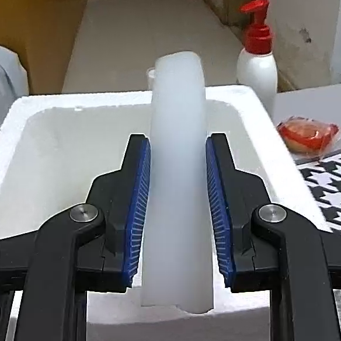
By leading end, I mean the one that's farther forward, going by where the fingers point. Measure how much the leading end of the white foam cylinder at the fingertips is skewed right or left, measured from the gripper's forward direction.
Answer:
0 degrees
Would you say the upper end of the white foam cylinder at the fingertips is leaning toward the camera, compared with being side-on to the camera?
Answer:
nope
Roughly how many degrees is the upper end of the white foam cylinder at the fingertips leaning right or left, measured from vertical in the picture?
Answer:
left by 1 degree
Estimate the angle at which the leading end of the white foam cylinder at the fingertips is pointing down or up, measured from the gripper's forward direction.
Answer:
up by 31 degrees
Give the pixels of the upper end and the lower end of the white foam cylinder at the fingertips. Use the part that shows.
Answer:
177,52 and 181,314
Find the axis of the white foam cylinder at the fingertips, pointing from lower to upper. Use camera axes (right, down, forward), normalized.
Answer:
(0.00, -0.91, 0.41)
